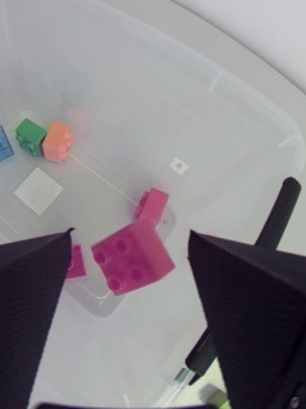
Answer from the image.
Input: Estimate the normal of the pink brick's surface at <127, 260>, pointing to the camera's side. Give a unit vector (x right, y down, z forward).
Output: [-0.22, -0.02, -0.98]
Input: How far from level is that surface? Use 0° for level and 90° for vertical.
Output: 28°
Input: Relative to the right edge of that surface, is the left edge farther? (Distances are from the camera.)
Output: yes
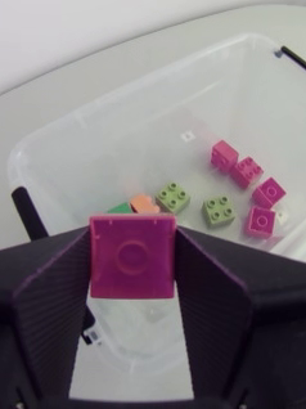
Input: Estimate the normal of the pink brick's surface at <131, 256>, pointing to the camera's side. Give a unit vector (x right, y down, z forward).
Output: [0.01, 0.14, -0.99]
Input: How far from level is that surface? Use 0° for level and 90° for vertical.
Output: 32°
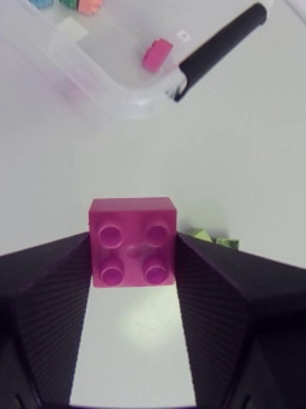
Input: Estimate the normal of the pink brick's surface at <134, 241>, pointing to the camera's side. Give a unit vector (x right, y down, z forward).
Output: [0.08, 0.29, -0.95]
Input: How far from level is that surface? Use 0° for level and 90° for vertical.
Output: 22°
